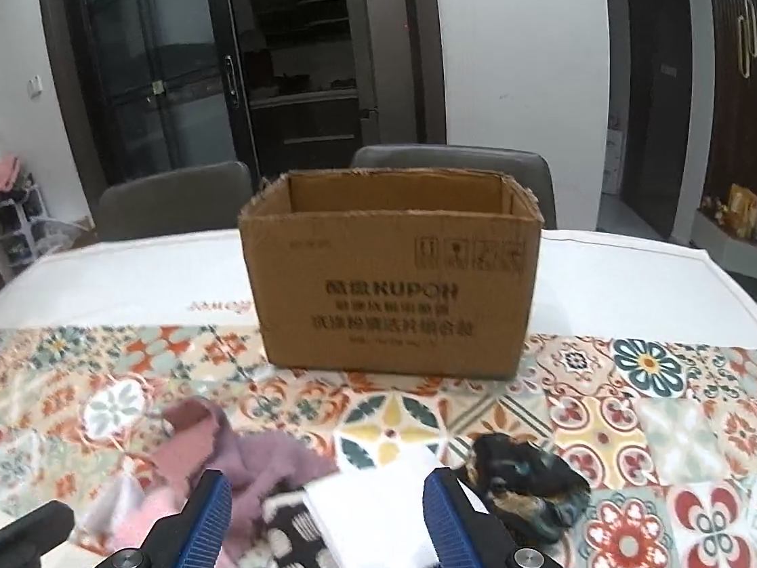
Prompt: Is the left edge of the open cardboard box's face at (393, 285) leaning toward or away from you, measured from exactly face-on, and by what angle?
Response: away from me by 6°

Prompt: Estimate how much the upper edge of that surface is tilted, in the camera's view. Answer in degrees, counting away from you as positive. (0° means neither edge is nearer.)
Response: -30

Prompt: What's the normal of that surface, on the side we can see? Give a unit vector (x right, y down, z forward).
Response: x=-0.11, y=0.49, z=-0.86

